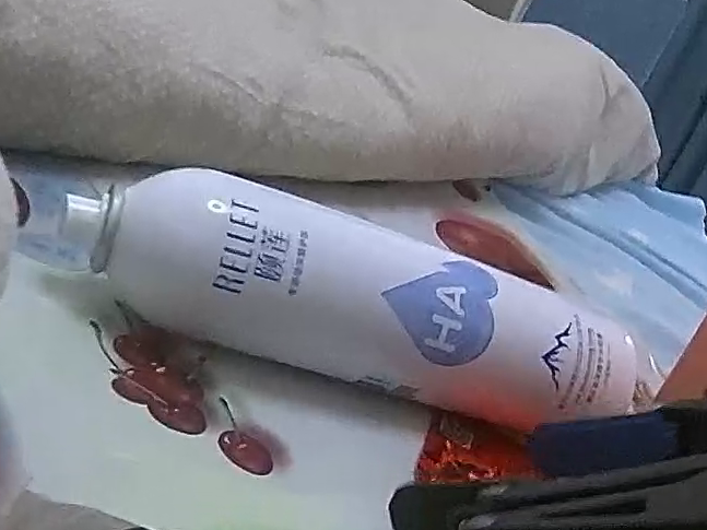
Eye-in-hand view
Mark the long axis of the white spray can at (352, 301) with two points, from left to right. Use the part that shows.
(61, 216) and (632, 402)
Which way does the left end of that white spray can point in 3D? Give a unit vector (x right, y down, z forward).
x=-0.90, y=-0.29, z=-0.34
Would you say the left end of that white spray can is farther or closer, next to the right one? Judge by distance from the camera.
closer
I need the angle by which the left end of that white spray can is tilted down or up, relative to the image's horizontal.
up by 18°
